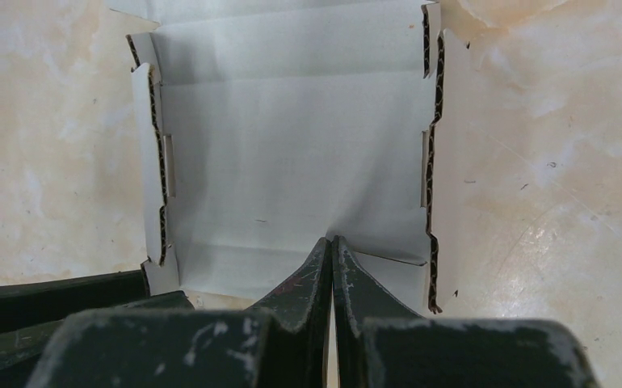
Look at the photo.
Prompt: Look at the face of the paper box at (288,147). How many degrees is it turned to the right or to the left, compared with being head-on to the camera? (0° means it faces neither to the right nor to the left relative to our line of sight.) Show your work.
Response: Normal (right, down, forward): (-0.35, 0.13, -0.93)
Result: 24 degrees left

